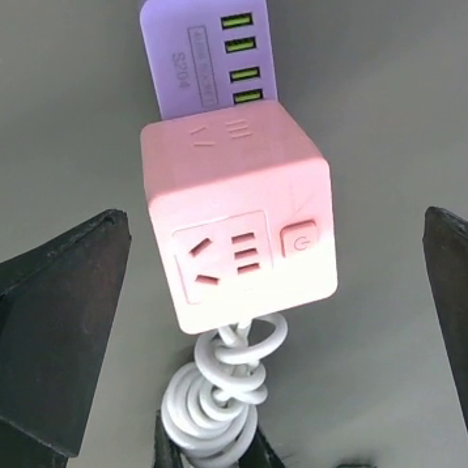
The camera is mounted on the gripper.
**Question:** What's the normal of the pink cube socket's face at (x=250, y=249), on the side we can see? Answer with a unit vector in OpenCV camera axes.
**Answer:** (0.17, 0.54, -0.82)

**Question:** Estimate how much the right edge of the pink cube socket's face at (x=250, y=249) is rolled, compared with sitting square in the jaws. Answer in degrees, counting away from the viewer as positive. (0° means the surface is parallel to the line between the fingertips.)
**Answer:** 14

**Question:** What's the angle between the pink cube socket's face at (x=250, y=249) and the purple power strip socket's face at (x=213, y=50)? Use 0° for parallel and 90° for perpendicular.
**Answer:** 1 degree.

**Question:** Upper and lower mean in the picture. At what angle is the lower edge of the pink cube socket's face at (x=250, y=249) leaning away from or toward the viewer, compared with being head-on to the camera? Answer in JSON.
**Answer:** {"direction": "away", "degrees": 35}

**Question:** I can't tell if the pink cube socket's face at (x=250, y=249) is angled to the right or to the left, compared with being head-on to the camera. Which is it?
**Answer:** Right.

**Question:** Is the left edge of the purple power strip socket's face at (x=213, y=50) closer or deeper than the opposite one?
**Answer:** Closer.

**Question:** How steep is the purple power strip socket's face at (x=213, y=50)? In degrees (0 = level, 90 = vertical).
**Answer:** 3 degrees.

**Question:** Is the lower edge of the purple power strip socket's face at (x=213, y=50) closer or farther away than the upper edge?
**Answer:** Farther away.

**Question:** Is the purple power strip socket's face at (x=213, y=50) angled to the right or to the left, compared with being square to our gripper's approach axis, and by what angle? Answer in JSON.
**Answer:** {"direction": "right", "degrees": 16}

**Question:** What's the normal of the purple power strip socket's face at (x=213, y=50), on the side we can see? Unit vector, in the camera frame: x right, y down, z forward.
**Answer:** (0.18, 0.55, -0.82)

